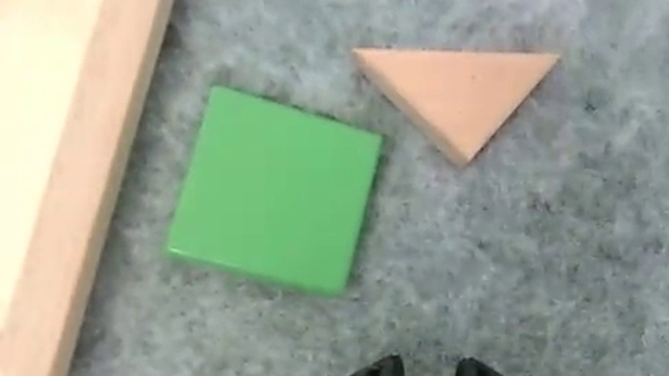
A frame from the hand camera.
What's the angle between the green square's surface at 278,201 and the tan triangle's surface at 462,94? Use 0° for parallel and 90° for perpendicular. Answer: 1°
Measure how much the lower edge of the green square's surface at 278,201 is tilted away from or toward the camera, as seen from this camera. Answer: 12° toward
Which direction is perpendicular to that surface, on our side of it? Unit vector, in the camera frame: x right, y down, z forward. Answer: (0.07, -0.22, -0.97)
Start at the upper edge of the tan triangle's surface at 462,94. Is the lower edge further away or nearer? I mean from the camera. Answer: nearer
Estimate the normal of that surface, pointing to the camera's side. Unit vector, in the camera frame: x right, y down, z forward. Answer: (0.07, -0.21, -0.98)
